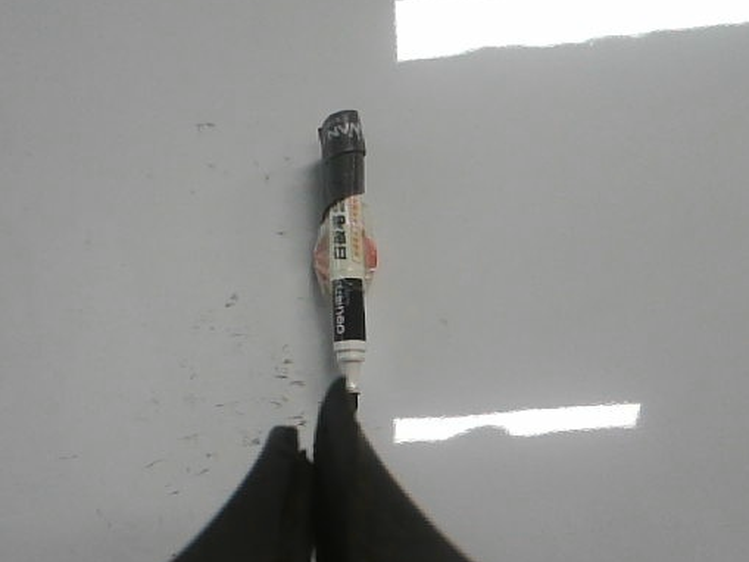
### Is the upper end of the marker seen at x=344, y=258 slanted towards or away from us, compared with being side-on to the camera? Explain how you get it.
Ends: upper x=339, y=111; lower x=350, y=401
Axis, lower to upper (right, down, forward): x=-0.05, y=-0.97, z=0.23
Result: Away

